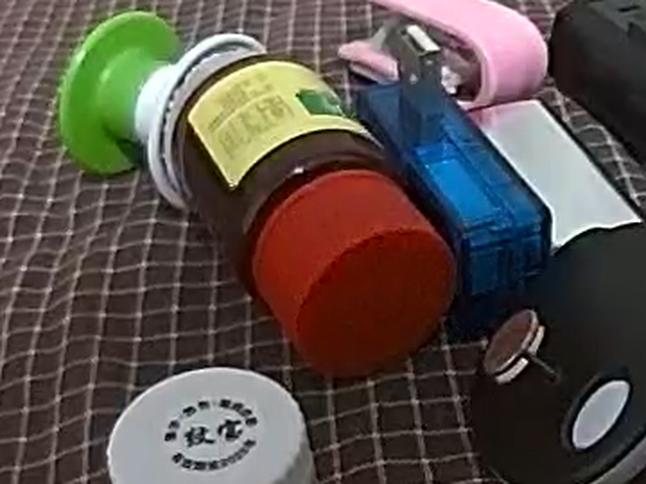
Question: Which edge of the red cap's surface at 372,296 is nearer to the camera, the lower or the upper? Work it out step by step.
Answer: Normal (right, down, forward): (0.39, 0.47, -0.79)
Result: Upper

